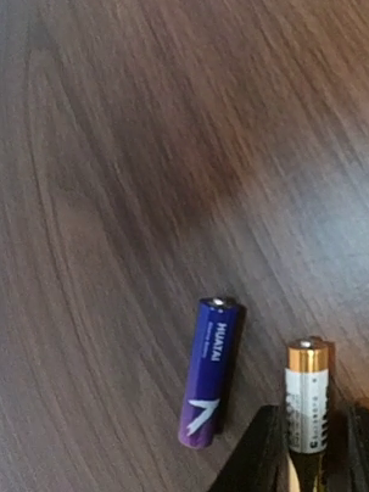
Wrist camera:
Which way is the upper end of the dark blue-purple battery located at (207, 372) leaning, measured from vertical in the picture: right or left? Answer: right
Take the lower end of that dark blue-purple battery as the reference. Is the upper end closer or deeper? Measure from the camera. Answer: closer
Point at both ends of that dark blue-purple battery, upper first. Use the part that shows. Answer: (222, 296) and (193, 447)
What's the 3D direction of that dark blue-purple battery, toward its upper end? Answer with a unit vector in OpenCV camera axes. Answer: [0.22, -0.97, -0.10]
